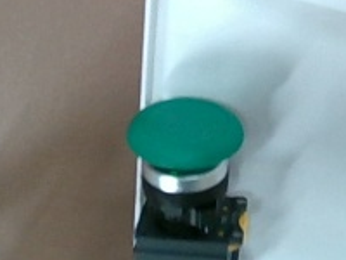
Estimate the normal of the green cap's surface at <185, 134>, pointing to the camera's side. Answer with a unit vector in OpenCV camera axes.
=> (-0.01, -0.43, -0.90)
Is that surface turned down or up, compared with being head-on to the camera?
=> Up.
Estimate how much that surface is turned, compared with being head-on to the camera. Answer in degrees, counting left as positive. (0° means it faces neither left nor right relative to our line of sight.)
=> 0
